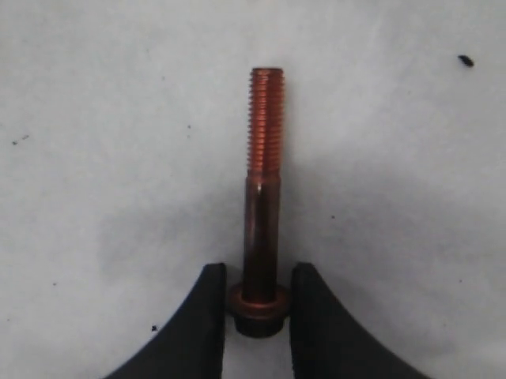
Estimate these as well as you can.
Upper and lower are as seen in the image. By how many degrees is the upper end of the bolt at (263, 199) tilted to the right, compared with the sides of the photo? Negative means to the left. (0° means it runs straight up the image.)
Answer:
3
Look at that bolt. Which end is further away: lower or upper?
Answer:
Lower.
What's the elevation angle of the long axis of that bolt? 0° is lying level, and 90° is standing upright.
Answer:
5 degrees.
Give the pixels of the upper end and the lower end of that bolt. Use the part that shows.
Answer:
(270, 68) and (256, 337)
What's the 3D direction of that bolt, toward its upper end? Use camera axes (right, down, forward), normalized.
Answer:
x=0.04, y=-0.97, z=-0.23
